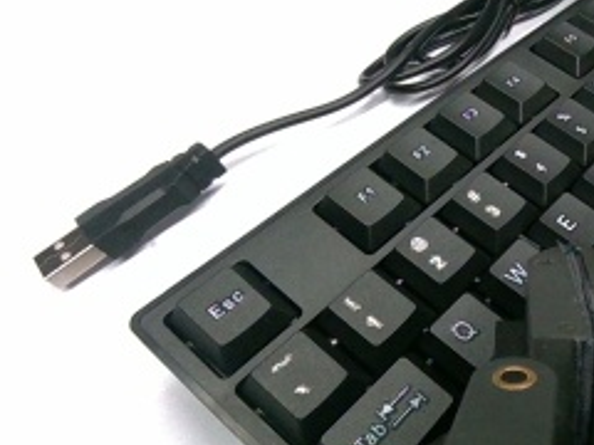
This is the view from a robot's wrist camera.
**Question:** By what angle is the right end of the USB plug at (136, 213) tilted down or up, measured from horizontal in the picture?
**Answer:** Up by 36°

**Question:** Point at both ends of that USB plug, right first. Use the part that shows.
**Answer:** (215, 155) and (45, 278)

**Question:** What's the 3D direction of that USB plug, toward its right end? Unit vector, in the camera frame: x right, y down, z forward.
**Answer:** (0.73, -0.66, 0.17)

